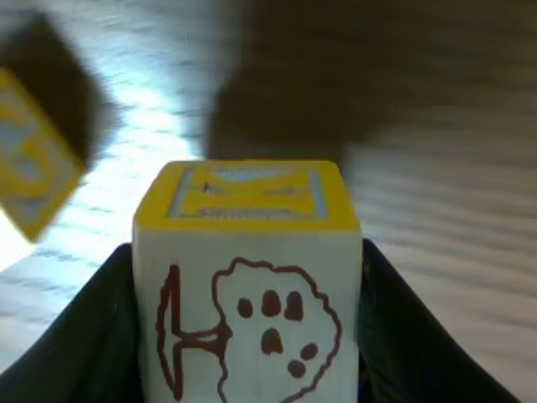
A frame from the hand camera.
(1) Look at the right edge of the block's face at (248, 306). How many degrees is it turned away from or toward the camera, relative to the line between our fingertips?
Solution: 0°
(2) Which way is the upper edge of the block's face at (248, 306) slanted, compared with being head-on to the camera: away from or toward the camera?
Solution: toward
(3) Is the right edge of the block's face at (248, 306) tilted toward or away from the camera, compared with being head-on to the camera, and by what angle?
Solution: away by 1°
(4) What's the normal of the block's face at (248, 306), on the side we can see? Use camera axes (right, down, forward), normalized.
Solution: [0.05, 0.26, -0.96]
